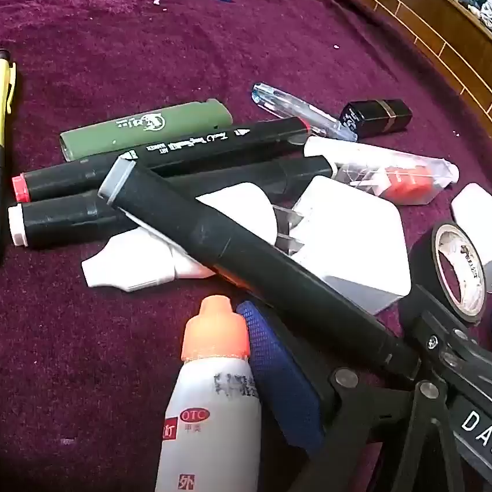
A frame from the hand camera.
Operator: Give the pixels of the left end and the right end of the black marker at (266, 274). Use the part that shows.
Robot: (108, 172) and (413, 380)
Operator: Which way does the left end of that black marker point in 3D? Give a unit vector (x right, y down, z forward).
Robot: (-0.81, -0.53, -0.26)
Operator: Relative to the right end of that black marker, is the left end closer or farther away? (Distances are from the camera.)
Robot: closer
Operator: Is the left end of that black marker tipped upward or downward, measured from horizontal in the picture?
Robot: upward
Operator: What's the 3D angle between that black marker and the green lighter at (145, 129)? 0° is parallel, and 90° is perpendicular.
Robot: 53°
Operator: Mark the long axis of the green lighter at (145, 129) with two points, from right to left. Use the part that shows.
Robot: (230, 110) and (61, 149)
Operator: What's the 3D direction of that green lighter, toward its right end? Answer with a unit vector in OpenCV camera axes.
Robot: (0.79, -0.32, 0.53)
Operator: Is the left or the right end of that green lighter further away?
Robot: the right end
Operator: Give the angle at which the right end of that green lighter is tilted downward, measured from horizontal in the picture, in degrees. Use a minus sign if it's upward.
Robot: -13
